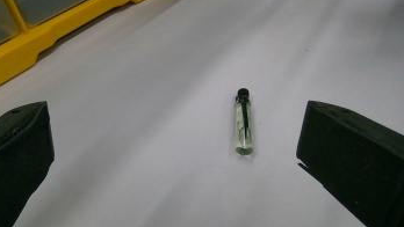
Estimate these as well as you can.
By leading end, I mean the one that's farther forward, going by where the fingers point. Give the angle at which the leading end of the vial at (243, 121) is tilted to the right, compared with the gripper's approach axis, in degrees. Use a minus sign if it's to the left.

13

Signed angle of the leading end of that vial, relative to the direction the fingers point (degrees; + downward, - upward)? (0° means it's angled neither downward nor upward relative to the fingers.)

-35

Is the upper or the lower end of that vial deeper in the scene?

upper

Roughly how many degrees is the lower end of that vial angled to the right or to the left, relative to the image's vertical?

right by 1°

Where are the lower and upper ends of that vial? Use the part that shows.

(243, 154) and (242, 88)

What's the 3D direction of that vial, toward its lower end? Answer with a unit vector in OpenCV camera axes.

[-0.08, 0.79, -0.60]

